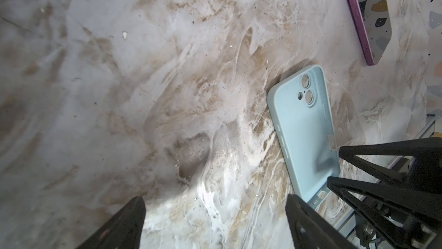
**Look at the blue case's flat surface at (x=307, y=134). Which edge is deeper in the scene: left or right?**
the right edge

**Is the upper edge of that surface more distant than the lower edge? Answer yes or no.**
no

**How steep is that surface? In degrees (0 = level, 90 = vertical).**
1°

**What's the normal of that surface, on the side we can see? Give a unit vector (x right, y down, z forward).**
[0.48, 0.13, -0.87]

